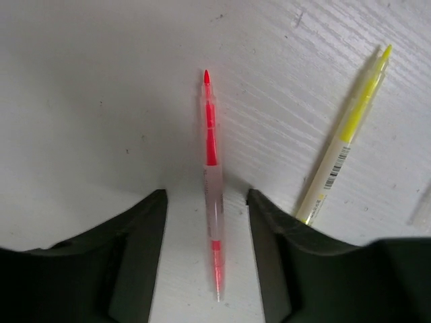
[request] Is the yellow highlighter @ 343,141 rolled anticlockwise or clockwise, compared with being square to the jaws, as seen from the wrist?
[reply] Clockwise
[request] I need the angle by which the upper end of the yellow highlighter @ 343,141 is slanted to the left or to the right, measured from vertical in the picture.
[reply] Right by 26°
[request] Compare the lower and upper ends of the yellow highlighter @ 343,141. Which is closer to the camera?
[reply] Upper
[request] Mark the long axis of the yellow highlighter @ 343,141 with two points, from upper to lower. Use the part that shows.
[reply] 390,45 and 303,222
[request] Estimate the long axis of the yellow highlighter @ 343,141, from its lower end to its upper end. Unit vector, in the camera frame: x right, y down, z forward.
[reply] (0.26, -0.89, -0.38)
